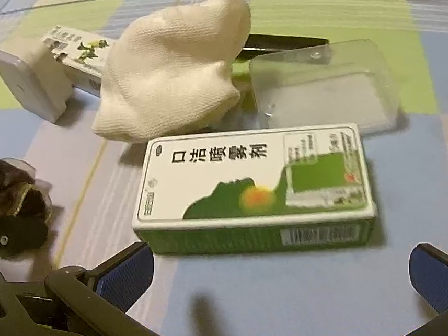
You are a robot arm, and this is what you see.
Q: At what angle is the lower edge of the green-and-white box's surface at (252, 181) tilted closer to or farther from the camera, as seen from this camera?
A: Closer by 32°.
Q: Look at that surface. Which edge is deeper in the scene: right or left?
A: Left.
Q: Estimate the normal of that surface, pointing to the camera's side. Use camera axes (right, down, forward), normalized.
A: (-0.19, -0.55, -0.81)
